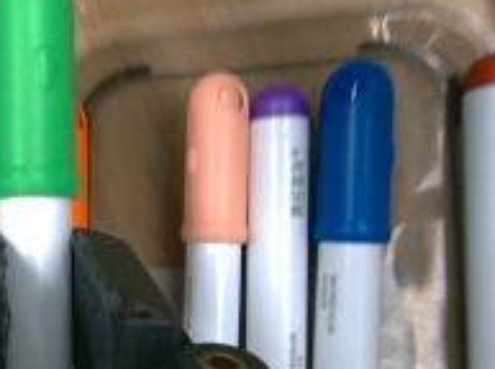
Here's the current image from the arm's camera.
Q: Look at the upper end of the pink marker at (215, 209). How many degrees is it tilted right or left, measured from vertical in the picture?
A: 2 degrees right
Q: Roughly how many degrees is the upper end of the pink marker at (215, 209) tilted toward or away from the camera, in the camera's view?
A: 4 degrees away from the camera
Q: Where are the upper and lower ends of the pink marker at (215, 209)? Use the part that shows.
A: (220, 72) and (210, 343)
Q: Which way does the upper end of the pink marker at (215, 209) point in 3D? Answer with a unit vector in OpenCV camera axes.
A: x=0.02, y=-0.99, z=0.10
